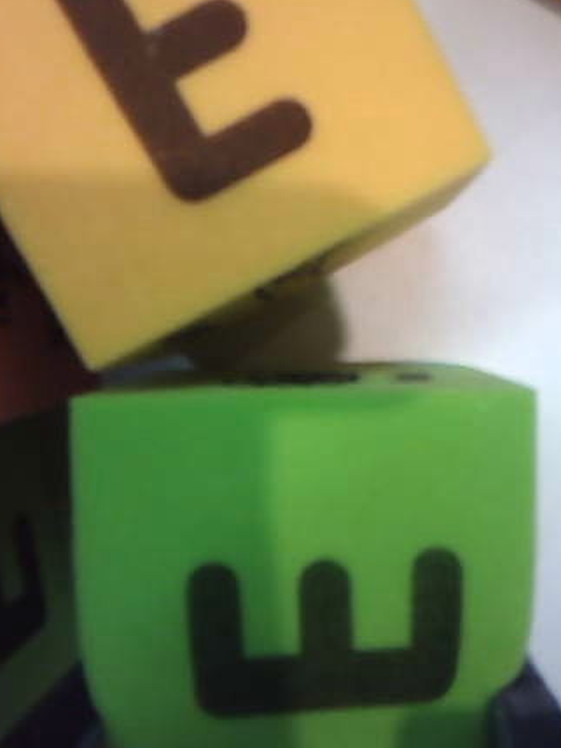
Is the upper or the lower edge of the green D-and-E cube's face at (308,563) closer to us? the upper edge
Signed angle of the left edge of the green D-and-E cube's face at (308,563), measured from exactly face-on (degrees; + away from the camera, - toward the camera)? 0
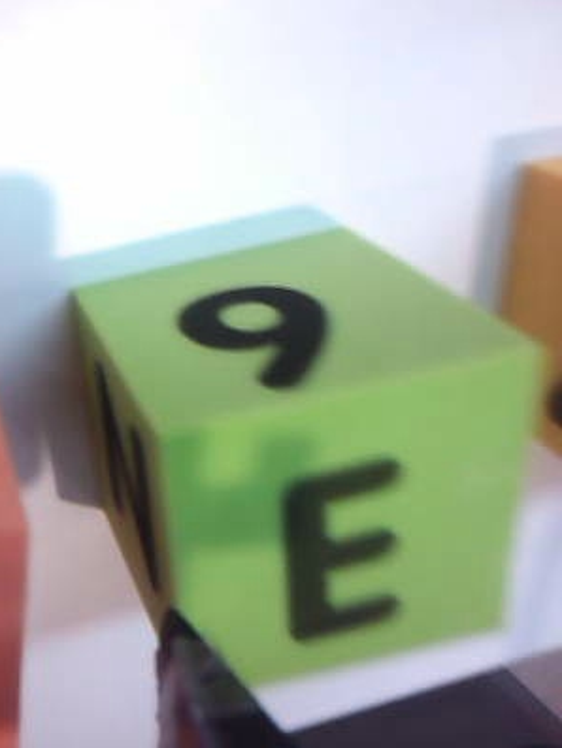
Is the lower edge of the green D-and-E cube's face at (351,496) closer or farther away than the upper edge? farther away
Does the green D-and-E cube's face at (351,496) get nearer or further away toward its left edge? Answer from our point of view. nearer
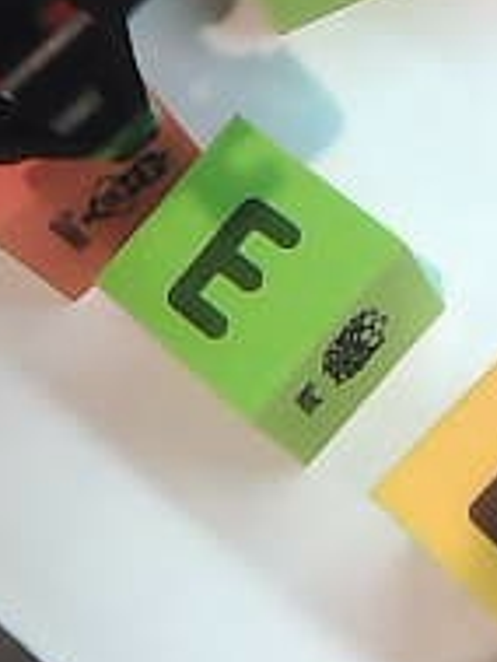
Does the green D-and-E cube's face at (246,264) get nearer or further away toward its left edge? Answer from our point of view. further away
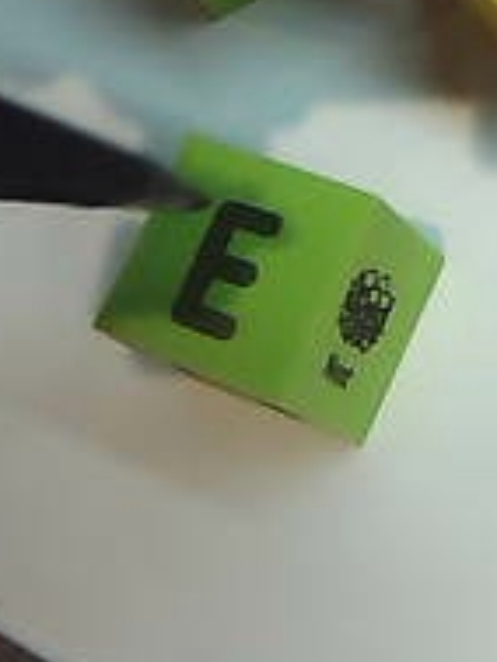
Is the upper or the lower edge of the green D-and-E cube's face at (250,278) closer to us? the lower edge
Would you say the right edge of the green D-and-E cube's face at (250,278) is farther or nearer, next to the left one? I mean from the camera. nearer
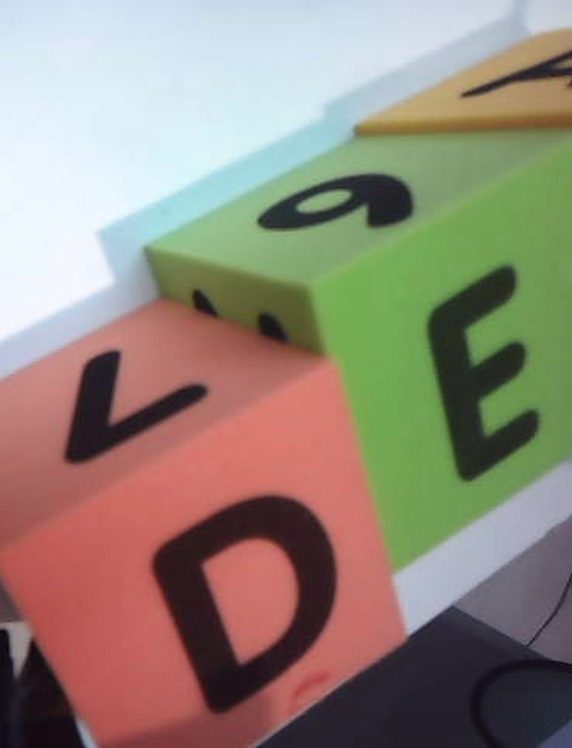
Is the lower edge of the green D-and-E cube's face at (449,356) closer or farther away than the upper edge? farther away
